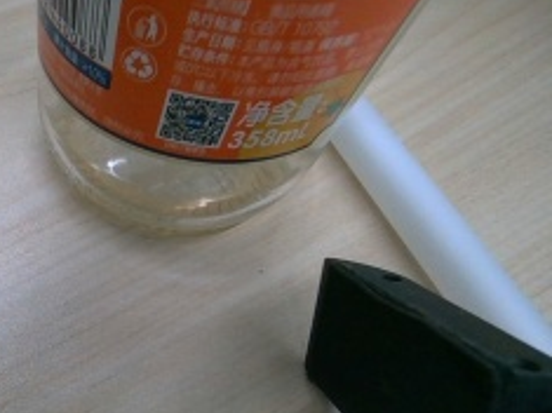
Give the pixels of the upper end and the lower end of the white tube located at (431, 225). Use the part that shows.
(342, 112) and (538, 357)
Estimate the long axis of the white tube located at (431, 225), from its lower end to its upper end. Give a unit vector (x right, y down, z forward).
(-0.50, -0.81, 0.31)
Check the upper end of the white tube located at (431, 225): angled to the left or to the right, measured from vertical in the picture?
to the left
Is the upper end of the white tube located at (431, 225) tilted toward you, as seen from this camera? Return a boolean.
false
